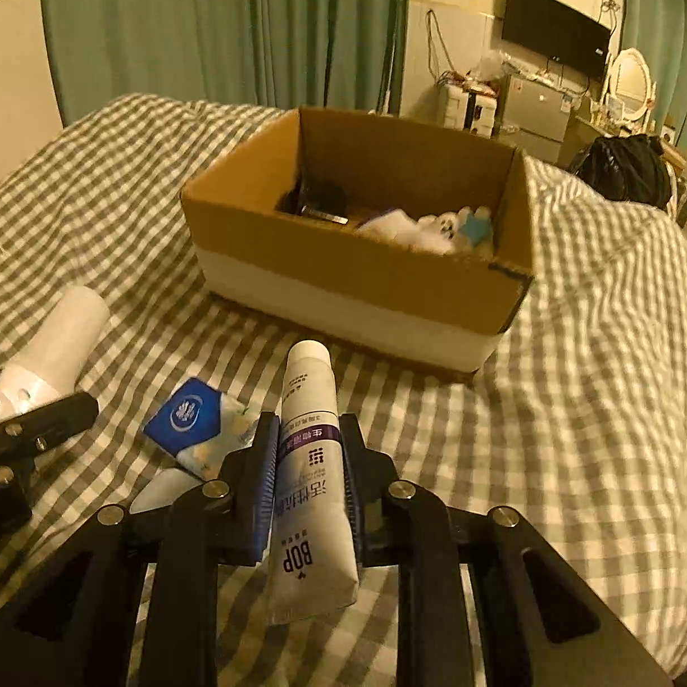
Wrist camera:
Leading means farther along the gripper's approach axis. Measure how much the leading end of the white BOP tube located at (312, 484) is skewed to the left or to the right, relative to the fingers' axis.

0°

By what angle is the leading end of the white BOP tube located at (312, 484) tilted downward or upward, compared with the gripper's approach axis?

upward by 18°

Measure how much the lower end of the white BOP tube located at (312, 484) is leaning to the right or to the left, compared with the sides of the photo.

0°

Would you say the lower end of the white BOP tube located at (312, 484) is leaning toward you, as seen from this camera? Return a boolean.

true

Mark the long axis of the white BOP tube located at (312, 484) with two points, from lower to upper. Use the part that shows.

(312, 625) and (311, 340)

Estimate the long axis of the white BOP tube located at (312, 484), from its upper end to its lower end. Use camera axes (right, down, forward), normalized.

[0.08, 0.56, -0.82]

